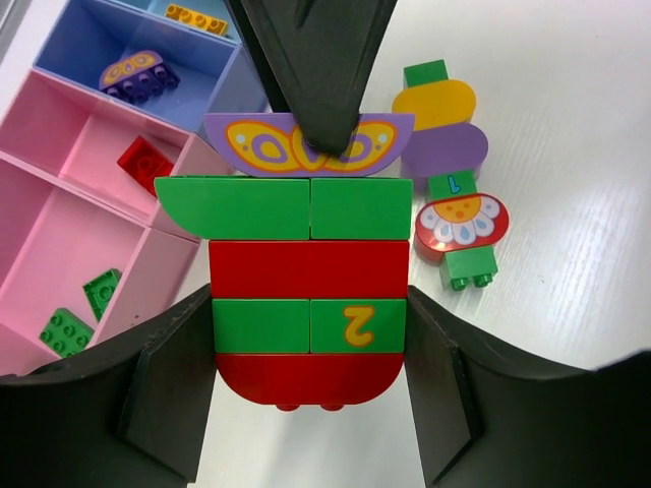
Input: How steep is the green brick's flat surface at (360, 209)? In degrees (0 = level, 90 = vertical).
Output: 25°
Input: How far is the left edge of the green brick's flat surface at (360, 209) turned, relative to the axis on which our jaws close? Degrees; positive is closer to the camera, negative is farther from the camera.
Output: 3
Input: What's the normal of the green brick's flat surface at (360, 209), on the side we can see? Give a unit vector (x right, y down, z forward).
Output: x=0.05, y=0.21, z=-0.98
